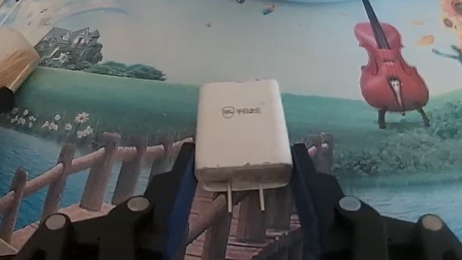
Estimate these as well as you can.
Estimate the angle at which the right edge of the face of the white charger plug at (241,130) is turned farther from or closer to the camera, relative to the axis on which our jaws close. 2 deg closer to the camera
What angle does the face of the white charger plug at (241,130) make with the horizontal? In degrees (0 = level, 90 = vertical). 4 deg
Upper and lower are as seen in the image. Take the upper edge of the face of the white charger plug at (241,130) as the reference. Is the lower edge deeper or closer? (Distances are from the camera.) closer
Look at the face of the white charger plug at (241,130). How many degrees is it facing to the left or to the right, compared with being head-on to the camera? 3 deg to the left
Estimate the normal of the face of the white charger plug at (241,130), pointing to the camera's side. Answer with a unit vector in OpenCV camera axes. x=-0.07, y=-0.50, z=-0.86
